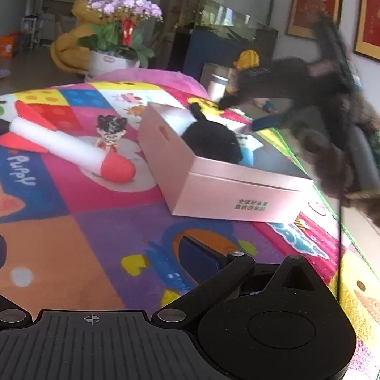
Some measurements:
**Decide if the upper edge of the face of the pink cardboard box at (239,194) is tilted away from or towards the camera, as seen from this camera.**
towards

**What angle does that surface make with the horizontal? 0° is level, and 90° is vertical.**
88°

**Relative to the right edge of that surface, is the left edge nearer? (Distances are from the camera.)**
yes

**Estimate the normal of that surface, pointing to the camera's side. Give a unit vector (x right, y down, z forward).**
x=0.31, y=0.60, z=-0.74

